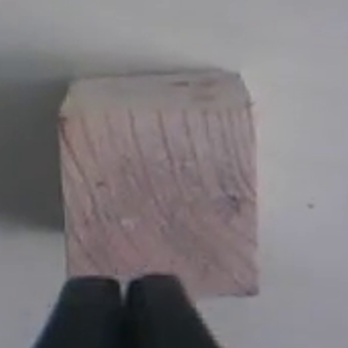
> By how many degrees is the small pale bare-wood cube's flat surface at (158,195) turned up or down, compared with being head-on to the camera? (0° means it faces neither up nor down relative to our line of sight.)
down by 16°
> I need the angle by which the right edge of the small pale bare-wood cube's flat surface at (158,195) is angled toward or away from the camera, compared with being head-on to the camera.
away by 1°
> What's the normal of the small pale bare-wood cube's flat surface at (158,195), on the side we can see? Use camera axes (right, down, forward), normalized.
[0.04, 0.25, -0.97]
